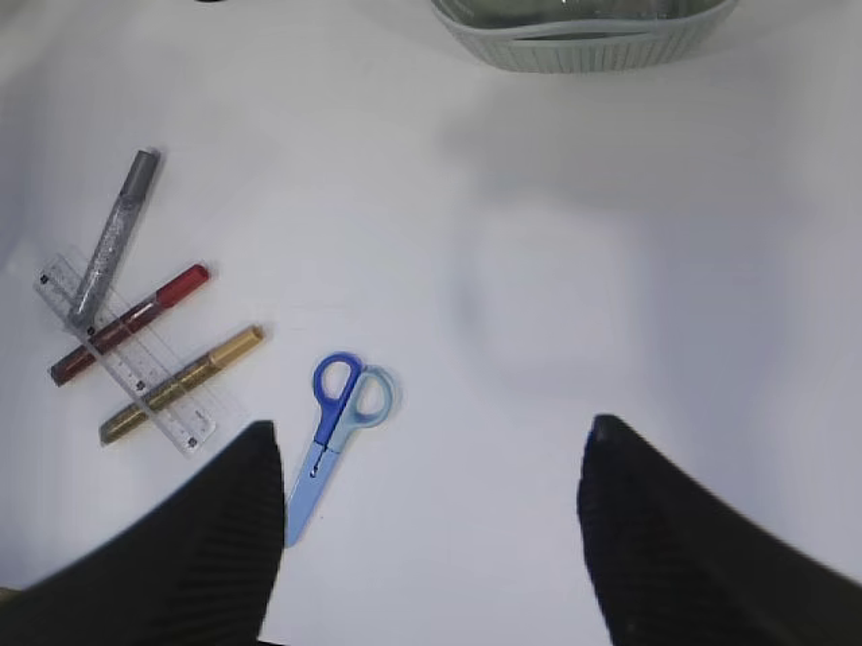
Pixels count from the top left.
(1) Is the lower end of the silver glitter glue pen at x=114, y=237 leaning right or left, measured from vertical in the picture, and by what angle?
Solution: 23 degrees left
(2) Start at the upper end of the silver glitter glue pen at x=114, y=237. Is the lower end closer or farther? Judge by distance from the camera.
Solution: Farther
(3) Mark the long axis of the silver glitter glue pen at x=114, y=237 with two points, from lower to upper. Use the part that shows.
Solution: x=75, y=328 and x=152, y=149
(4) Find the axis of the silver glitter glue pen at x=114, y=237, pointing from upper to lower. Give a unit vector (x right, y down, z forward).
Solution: (-0.42, 0.90, 0.11)
